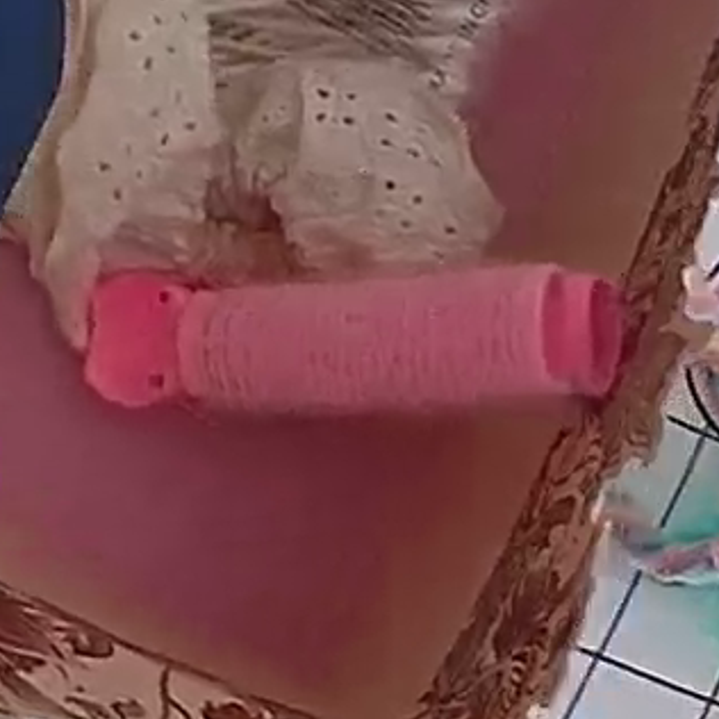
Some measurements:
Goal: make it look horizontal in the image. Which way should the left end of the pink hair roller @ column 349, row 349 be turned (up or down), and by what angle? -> turn it 1 deg up
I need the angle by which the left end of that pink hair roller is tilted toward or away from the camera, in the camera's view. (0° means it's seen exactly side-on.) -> 46 deg away
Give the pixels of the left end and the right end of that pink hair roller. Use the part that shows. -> column 73, row 343 and column 625, row 335
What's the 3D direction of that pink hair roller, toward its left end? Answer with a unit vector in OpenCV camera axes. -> [-0.72, 0.02, 0.69]
